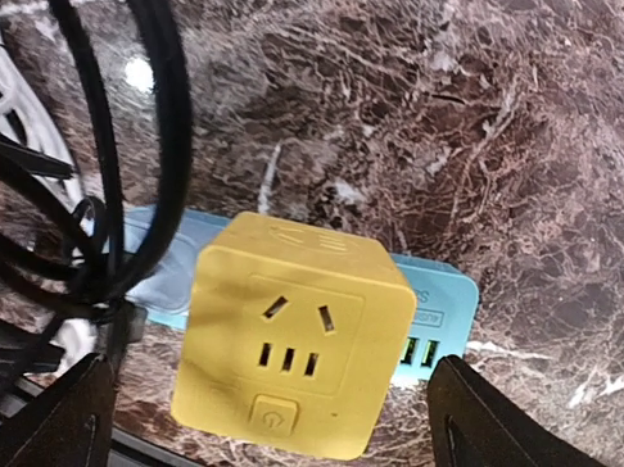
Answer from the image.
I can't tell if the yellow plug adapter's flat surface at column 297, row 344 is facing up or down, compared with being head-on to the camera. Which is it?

down

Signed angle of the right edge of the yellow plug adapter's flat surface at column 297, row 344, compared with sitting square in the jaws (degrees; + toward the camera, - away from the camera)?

4

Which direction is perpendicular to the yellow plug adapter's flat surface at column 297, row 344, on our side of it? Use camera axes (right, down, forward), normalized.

(0.00, 0.14, -0.99)

